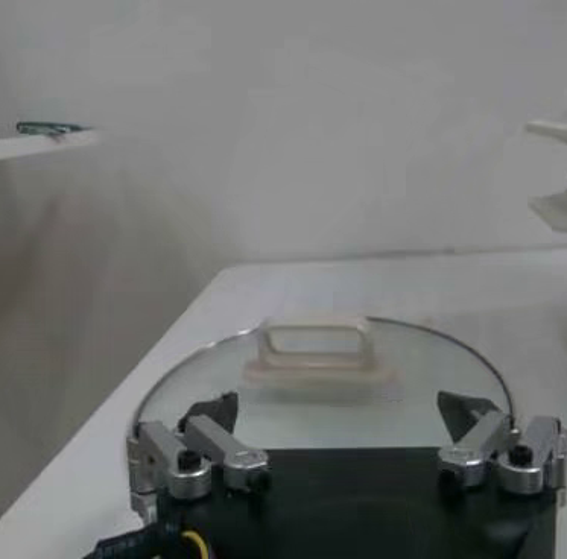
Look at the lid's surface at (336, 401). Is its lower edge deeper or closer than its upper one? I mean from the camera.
Closer.

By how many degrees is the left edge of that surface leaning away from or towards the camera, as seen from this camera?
7 degrees away from the camera.

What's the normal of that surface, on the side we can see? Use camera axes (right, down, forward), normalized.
(-0.11, -0.93, -0.34)

